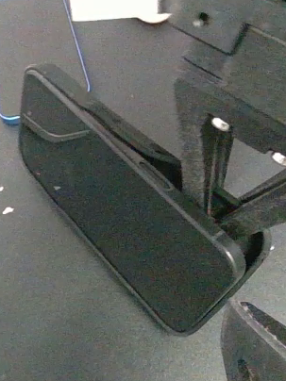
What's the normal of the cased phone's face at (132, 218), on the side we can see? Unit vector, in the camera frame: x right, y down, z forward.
x=-0.66, y=0.36, z=-0.66
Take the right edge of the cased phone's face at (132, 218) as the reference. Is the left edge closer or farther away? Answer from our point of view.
farther away
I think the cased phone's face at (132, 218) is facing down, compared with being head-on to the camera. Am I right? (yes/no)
yes
